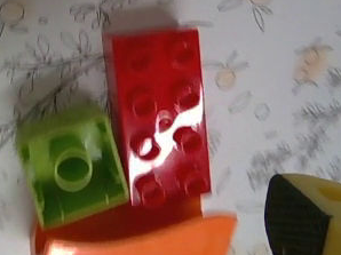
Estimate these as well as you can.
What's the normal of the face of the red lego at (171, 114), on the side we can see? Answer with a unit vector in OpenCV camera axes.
(0.32, 0.28, -0.91)

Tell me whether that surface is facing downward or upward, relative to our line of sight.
down

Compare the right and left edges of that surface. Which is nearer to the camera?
left

